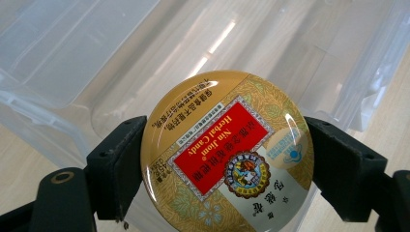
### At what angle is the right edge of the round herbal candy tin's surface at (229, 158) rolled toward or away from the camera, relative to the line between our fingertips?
away by 1 degree

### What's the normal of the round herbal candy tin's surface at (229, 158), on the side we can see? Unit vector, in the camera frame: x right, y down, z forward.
x=0.03, y=-0.14, z=-0.99

